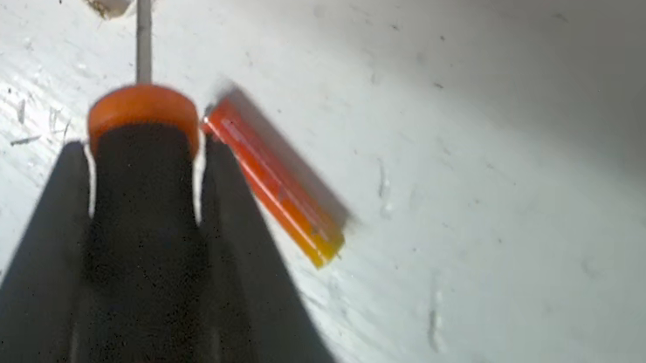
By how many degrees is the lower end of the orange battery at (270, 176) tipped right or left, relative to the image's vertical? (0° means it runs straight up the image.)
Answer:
38° right
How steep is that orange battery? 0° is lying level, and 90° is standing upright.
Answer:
10°
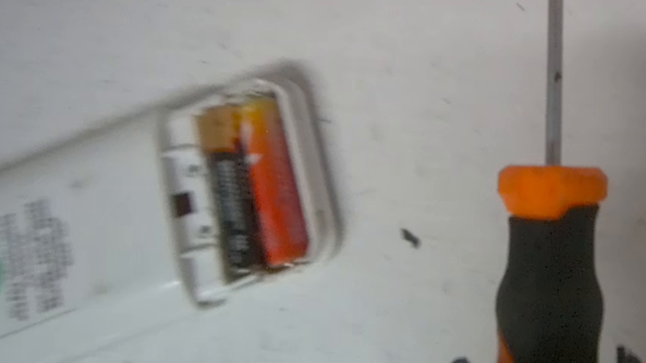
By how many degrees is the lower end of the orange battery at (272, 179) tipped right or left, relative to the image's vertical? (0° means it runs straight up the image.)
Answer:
12° right
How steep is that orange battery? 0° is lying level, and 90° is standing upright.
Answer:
2°
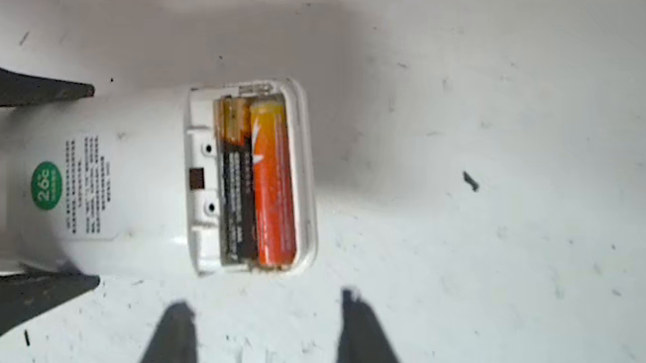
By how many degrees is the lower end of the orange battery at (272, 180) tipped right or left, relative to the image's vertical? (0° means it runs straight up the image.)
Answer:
3° right
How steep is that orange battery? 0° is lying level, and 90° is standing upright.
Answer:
9°
